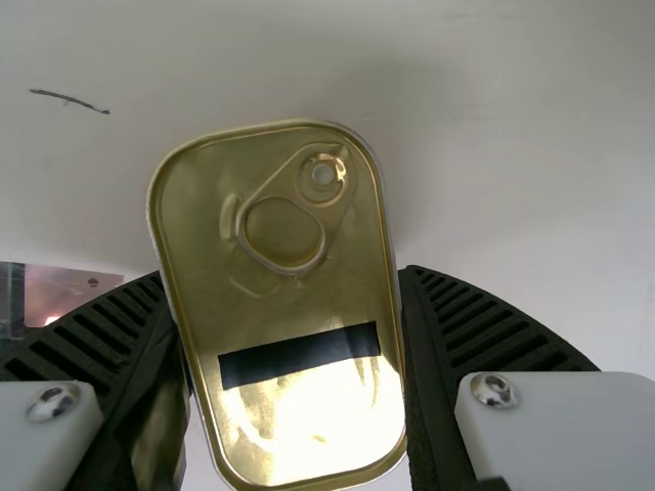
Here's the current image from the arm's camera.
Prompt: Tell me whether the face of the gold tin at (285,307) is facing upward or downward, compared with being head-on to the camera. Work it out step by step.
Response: Normal (right, down, forward): (0.11, 0.13, -0.99)
Result: Down

